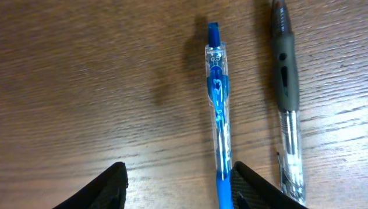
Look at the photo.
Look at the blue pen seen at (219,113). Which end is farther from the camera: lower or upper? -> the lower end
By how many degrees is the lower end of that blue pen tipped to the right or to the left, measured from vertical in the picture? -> 4 degrees to the right
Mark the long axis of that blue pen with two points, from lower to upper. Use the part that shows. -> (225,208) and (213,22)
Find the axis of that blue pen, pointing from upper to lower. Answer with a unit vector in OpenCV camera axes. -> (0.13, 0.91, 0.40)
